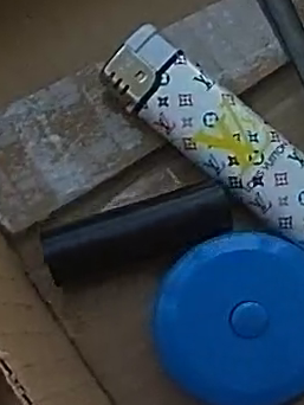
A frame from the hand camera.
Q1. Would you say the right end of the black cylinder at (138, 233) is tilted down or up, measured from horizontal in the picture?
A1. up

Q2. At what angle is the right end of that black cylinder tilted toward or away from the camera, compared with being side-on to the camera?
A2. away by 3°

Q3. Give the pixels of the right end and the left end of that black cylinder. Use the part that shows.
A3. (232, 202) and (44, 262)

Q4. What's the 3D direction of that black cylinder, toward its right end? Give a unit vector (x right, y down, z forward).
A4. (0.94, -0.32, 0.08)

